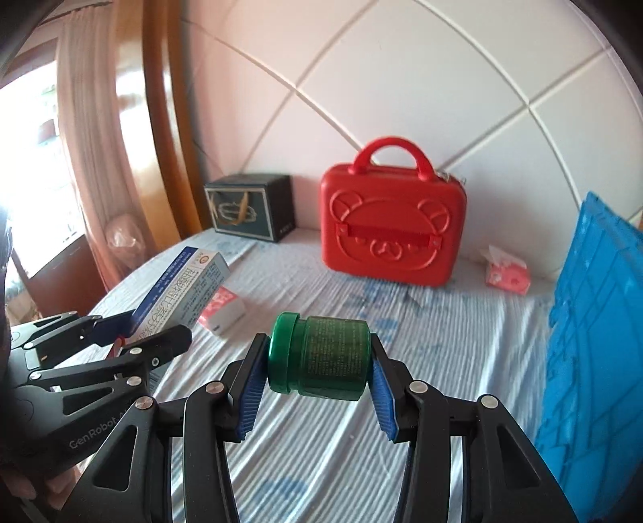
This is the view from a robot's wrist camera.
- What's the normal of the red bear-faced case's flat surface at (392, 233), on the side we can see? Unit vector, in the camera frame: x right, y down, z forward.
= (-0.34, 0.49, -0.80)
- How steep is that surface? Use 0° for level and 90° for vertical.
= 87 deg
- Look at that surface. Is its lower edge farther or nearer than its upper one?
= Farther
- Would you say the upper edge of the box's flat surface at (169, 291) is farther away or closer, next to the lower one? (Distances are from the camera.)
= Farther away
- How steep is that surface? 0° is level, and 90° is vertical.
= 14 deg
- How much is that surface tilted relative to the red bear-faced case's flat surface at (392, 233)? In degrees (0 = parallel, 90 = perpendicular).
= 73 deg
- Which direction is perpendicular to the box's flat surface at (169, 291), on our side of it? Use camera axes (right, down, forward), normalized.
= (-0.06, -0.67, -0.74)
